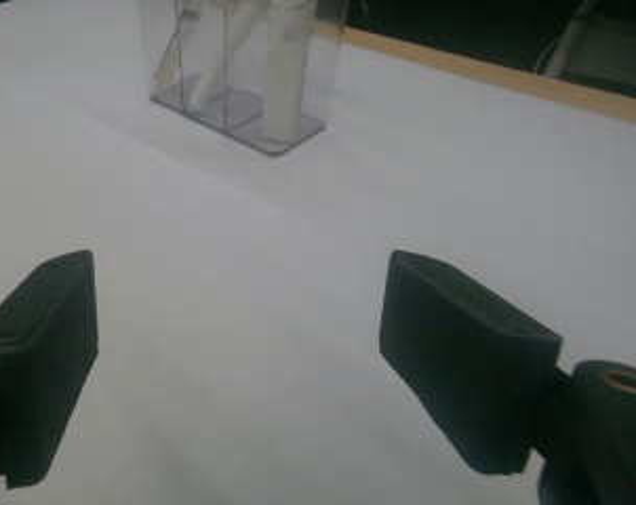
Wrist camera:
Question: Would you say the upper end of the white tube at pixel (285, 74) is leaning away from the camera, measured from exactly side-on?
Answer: No

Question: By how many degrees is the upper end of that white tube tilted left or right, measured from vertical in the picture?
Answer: 7 degrees right

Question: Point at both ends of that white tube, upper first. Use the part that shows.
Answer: (294, 0) and (277, 140)

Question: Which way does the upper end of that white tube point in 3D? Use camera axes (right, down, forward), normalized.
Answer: [0.16, -0.70, -0.70]

